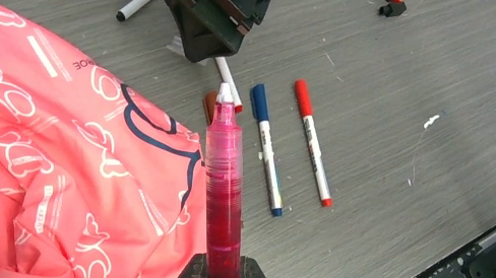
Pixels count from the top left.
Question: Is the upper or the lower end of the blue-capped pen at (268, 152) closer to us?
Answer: The lower end

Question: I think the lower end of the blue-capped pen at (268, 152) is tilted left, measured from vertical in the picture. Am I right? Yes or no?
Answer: No

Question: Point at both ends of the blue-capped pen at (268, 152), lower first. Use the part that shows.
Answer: (278, 216) and (256, 85)

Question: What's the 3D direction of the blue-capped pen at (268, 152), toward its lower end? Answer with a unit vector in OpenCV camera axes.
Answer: (0.15, 0.93, -0.32)

